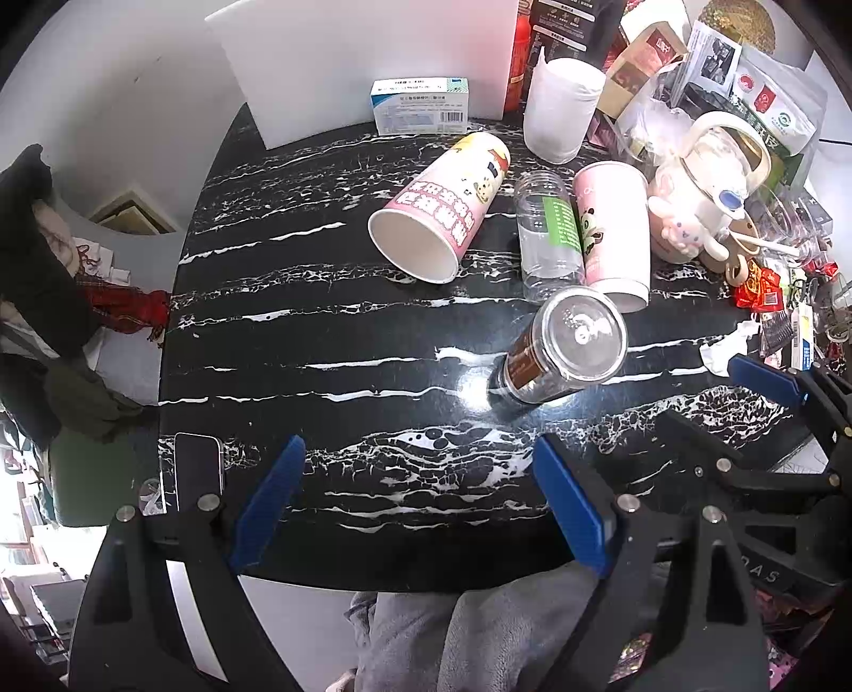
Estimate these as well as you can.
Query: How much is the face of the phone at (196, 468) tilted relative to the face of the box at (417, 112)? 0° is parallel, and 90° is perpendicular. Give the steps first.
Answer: Normal (right, down, forward): (-0.03, -0.23, -0.97)
Other normal: (-0.03, 0.96, -0.27)
Result: 88°
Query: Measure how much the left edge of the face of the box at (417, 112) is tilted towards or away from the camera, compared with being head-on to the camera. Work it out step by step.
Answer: Normal (right, down, forward): (-0.03, 0.96, -0.27)
Result: away by 3°
